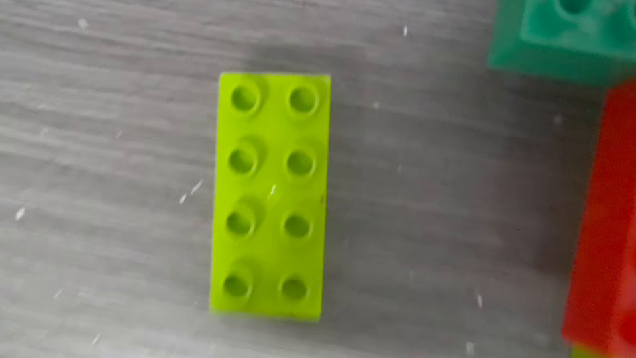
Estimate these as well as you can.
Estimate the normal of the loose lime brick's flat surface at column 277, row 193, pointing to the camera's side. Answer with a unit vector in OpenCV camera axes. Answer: x=0.02, y=-0.09, z=-1.00
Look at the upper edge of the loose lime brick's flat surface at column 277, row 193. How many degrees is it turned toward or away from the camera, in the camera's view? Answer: 3 deg away.
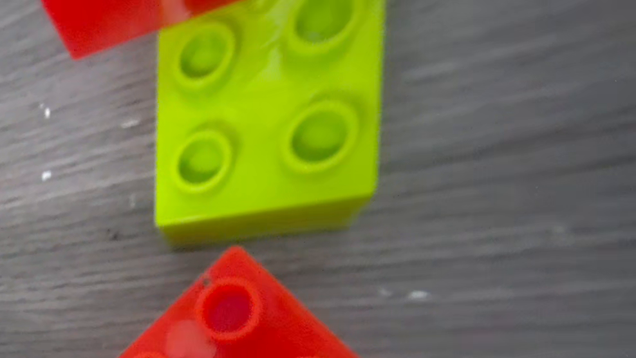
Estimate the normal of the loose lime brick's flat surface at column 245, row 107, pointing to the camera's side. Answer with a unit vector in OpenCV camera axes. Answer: x=0.06, y=-0.28, z=-0.96
